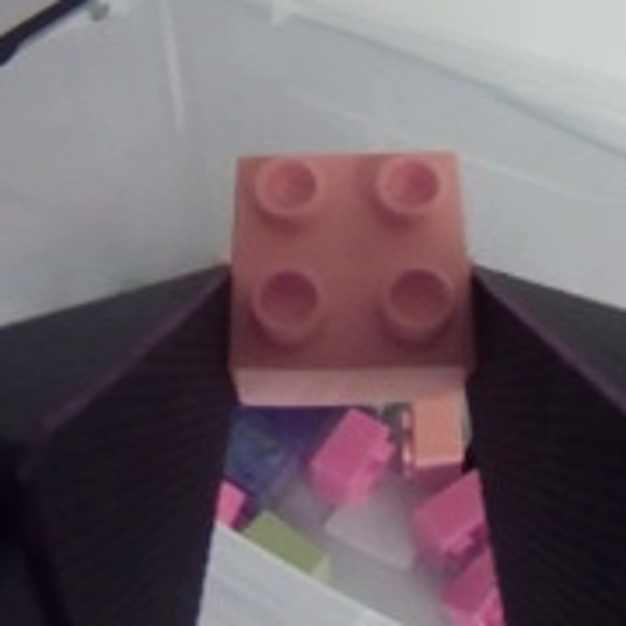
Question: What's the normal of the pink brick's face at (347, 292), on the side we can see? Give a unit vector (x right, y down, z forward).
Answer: x=-0.12, y=-0.19, z=-0.97

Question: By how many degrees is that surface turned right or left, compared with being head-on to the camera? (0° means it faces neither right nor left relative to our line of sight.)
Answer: left by 5 deg

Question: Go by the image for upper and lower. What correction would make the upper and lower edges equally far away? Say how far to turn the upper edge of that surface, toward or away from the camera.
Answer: turn it toward the camera by 13 deg

